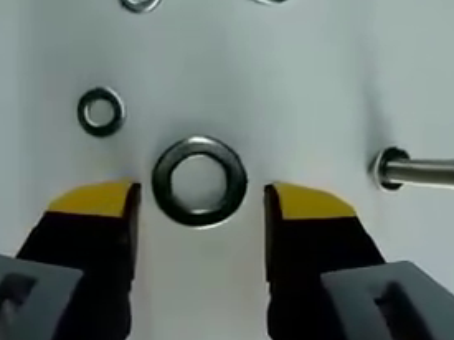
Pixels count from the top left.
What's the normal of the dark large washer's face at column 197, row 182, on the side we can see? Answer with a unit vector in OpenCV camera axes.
(0.13, 0.08, -0.99)
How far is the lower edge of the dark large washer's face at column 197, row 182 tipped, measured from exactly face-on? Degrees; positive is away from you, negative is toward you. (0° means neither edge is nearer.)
7
